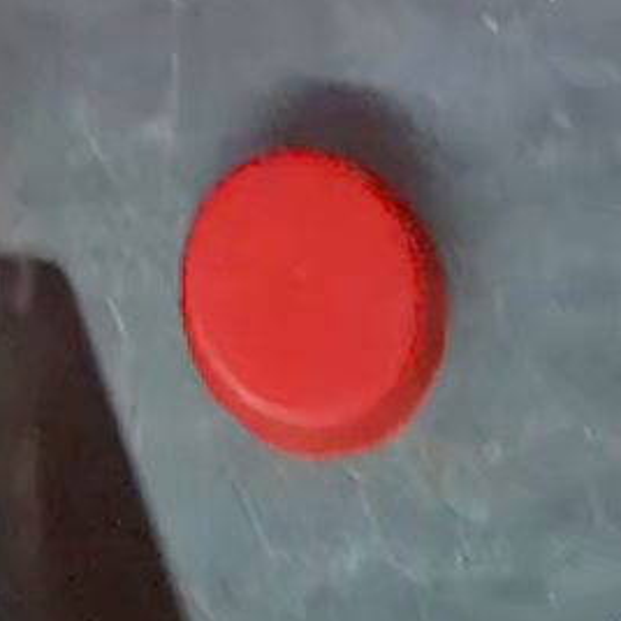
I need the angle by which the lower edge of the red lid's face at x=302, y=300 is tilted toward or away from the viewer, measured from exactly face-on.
toward the viewer by 5 degrees
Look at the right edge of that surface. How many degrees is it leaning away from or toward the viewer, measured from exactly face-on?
toward the viewer by 3 degrees
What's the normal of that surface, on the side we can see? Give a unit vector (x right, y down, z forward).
[-0.05, -0.08, -1.00]
